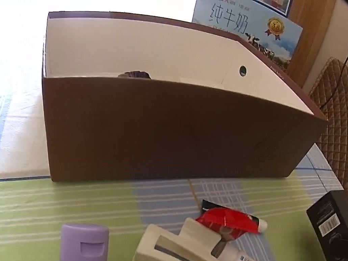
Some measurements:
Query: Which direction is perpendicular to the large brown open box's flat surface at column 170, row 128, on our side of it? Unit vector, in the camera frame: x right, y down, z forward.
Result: [0.31, 0.67, -0.68]
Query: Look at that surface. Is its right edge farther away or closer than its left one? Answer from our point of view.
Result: Farther away
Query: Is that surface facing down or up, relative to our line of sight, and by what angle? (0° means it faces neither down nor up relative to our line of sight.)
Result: Down by 44 degrees
